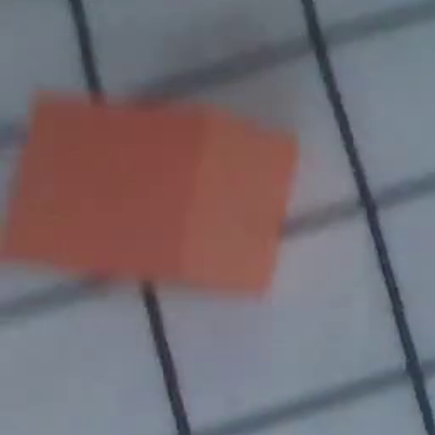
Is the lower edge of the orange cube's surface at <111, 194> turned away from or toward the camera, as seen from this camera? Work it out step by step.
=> Normal (right, down, forward): [-0.46, -0.21, -0.86]
Result: Toward the camera.
